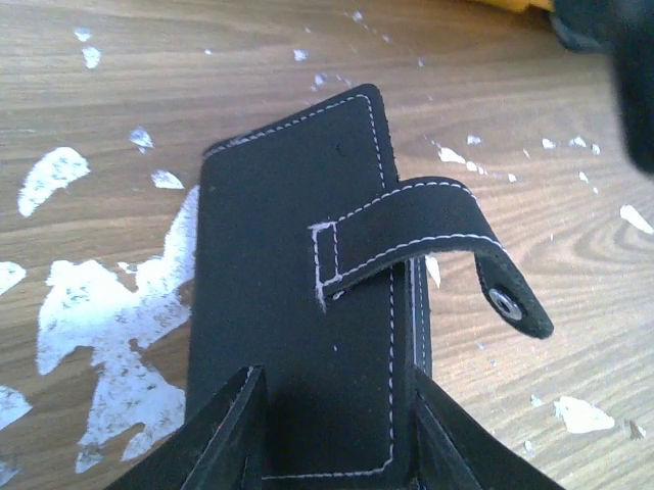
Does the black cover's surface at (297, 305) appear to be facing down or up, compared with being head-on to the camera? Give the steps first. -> Normal (right, down, forward): [-0.51, -0.33, -0.80]
Result: up
